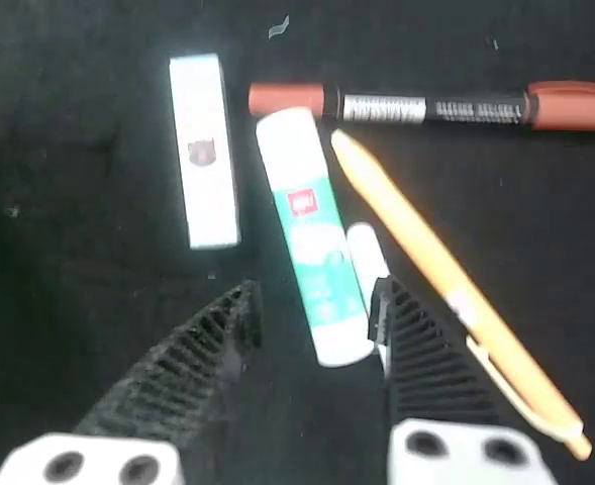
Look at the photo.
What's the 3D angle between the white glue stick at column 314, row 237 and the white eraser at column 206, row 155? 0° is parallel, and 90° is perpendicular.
8 deg
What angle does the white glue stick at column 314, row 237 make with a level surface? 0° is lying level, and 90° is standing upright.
3 deg
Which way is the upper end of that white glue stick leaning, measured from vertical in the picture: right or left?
left
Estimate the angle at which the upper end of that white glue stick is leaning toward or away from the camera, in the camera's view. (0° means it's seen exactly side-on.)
0 deg
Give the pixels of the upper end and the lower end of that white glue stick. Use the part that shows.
column 280, row 111 and column 347, row 364
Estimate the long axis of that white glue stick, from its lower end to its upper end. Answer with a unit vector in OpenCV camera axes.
x=-0.26, y=-0.97, z=-0.01
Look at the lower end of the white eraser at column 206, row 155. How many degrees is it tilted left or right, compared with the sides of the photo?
right by 7 deg
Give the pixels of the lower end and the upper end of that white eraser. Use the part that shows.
column 217, row 247 and column 194, row 54
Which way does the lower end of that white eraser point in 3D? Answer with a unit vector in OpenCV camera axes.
x=0.12, y=0.99, z=0.00
